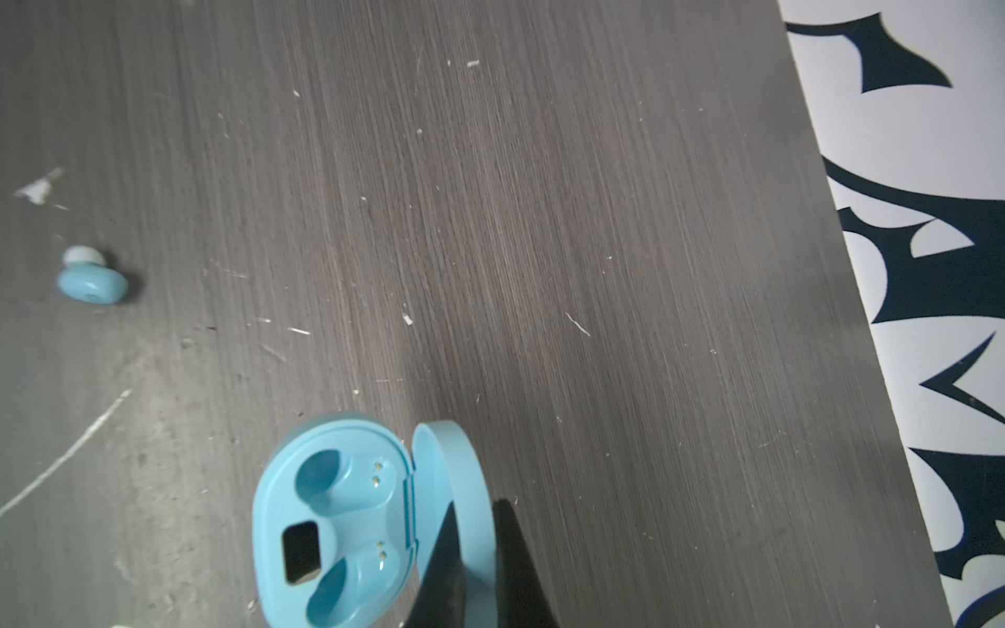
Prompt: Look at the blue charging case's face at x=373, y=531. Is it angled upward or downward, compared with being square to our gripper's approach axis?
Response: upward

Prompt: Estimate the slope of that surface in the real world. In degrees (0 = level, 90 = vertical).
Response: 10 deg

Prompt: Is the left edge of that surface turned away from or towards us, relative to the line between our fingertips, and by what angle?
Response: 26 deg towards us

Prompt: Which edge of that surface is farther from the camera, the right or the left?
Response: the right edge

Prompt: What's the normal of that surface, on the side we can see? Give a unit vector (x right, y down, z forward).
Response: x=0.48, y=-0.04, z=-0.88

